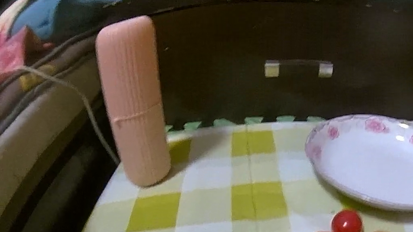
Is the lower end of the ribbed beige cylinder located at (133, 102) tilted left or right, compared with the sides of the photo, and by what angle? 9 deg right.
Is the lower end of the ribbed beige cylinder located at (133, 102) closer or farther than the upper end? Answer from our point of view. Farther.
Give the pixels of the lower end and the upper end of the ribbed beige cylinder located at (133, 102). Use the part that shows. (151, 184) and (125, 20)
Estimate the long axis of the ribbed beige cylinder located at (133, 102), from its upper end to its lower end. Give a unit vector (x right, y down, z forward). (0.09, 0.91, 0.41)
